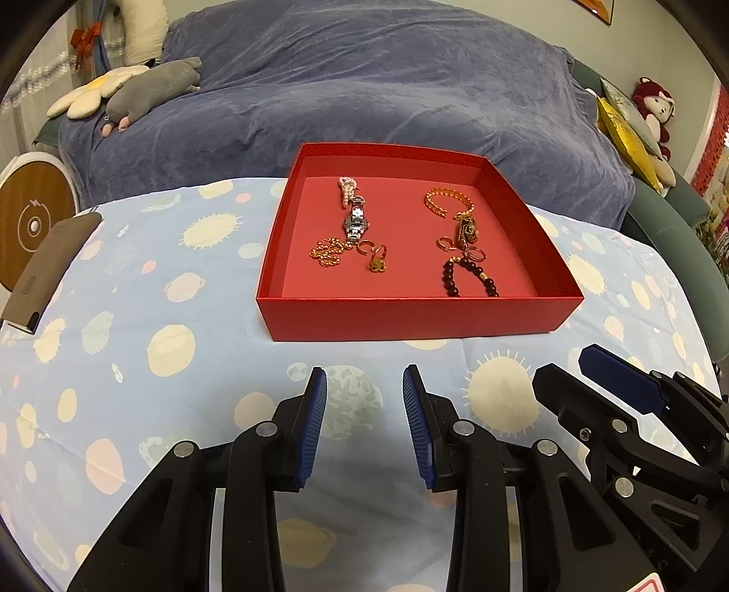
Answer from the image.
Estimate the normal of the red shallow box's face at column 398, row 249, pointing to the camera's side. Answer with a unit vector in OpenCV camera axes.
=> [0.06, -0.60, -0.79]
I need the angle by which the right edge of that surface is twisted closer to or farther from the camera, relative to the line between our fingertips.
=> farther from the camera by 3 degrees
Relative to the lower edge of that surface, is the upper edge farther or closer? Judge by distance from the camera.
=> farther
